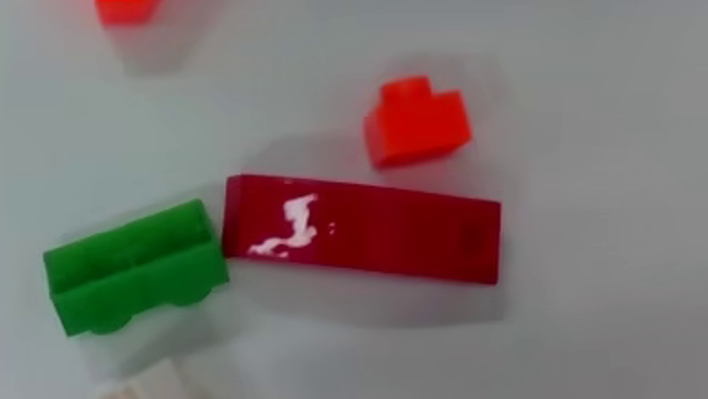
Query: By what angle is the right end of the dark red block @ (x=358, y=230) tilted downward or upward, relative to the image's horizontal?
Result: down by 7 degrees
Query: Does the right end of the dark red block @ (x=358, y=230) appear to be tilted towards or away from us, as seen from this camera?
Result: away
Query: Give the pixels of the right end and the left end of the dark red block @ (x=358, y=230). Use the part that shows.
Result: (x=500, y=246) and (x=225, y=215)
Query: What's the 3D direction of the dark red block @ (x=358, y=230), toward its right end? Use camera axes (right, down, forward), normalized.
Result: [0.98, 0.10, 0.17]
